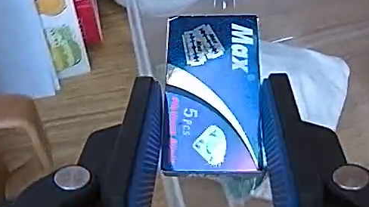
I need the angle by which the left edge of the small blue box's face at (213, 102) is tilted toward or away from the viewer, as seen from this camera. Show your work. Normal (right, down, forward): [-0.13, -0.26, -0.96]
Result: 4 deg away
